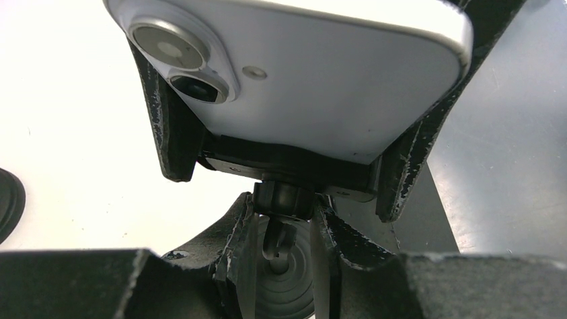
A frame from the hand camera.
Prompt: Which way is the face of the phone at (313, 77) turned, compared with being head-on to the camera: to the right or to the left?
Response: left

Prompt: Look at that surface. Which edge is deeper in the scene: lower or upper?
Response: lower

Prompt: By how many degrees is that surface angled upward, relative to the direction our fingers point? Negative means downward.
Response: -21

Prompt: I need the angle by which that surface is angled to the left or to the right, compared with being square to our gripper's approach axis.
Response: 12° left

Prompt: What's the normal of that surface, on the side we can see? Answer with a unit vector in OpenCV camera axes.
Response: x=-0.20, y=0.92, z=-0.33

